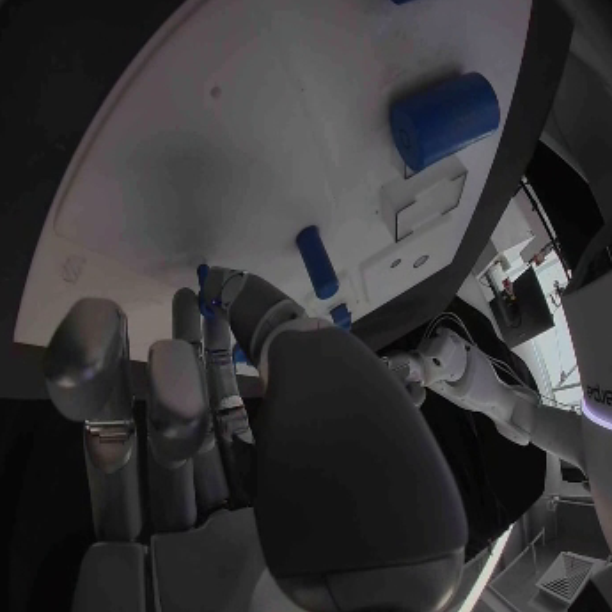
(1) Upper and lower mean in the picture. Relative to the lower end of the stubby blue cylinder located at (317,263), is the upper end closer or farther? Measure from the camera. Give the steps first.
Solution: Ends: upper (303,230); lower (331,296)
Axis, lower to upper (right, down, forward): [-0.39, -0.87, 0.31]
Result: Farther.
